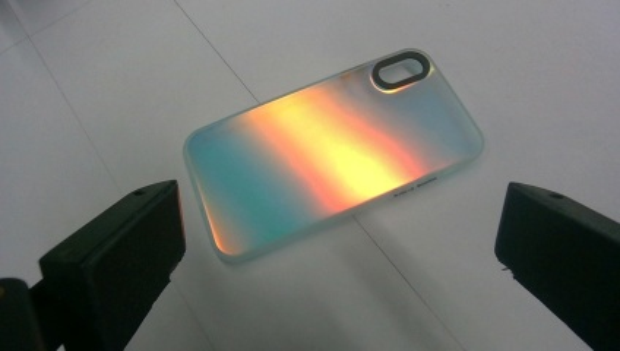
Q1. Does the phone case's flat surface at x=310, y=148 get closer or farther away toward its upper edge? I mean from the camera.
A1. farther away

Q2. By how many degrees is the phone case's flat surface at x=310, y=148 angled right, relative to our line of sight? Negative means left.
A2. -4

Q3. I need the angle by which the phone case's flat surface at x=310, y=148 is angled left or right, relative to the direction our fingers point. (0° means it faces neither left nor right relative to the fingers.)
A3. left by 5°

